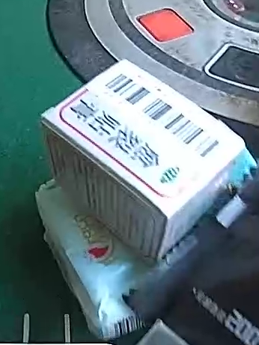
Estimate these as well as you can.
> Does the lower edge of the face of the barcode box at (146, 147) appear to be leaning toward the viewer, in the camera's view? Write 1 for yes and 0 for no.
1
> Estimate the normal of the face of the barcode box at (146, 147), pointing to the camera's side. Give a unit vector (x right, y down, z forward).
[0.01, -0.53, -0.85]
